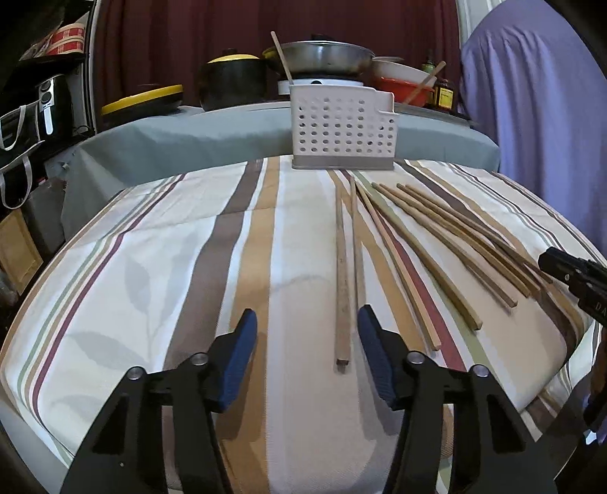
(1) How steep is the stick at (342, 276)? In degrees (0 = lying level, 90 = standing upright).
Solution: 0°
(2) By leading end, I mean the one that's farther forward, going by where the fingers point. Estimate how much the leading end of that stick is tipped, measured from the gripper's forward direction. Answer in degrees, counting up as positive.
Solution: 23
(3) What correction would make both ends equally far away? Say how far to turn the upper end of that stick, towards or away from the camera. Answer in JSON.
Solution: {"turn": "towards", "degrees": 56}
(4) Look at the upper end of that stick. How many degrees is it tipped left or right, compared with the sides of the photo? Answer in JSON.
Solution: {"direction": "left", "degrees": 2}
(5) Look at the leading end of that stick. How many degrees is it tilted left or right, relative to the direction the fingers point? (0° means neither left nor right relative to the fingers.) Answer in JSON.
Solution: {"direction": "right", "degrees": 6}
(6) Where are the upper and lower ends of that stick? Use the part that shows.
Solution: (337, 187) and (343, 365)
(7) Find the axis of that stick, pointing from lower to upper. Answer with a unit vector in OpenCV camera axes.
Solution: (0.10, -0.59, 0.80)
